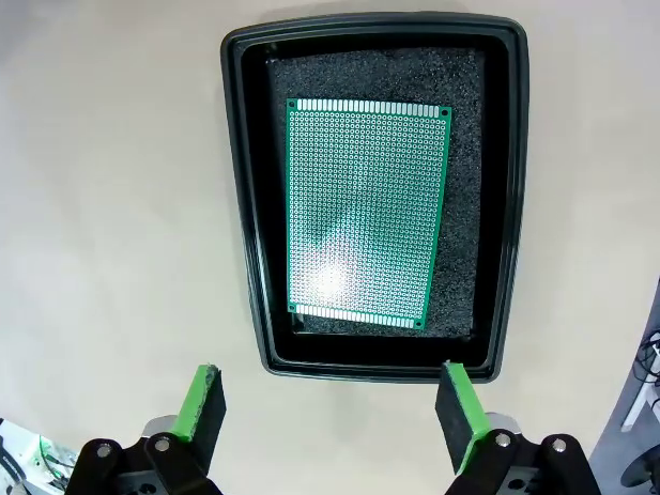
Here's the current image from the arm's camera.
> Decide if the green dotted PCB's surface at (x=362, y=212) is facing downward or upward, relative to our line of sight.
downward
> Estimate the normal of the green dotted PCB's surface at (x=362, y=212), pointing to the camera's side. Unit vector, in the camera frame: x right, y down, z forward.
(-0.17, 0.34, -0.93)
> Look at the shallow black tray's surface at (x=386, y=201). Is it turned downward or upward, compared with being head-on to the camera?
downward
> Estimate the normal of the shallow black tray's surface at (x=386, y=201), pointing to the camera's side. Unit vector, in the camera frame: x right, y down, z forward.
(-0.16, 0.33, -0.93)
